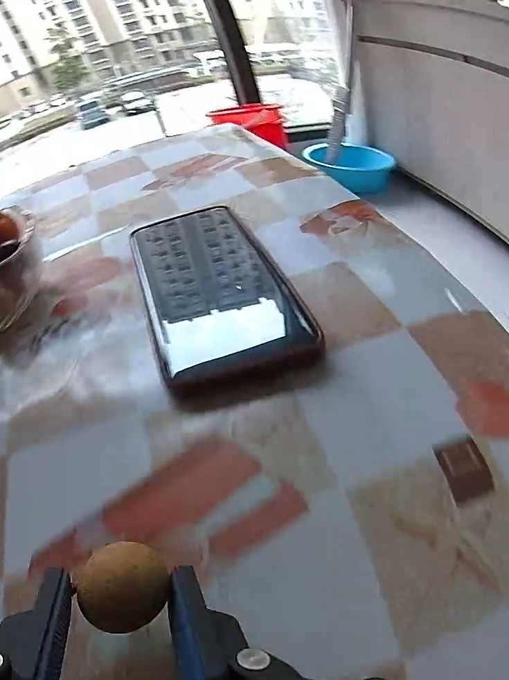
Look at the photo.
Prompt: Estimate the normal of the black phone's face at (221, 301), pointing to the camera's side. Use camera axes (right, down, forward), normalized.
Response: (-0.12, -0.73, -0.68)

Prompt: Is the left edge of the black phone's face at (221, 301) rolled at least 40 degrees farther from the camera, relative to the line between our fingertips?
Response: No.

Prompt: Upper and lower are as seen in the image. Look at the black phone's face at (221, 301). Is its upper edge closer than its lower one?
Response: No.

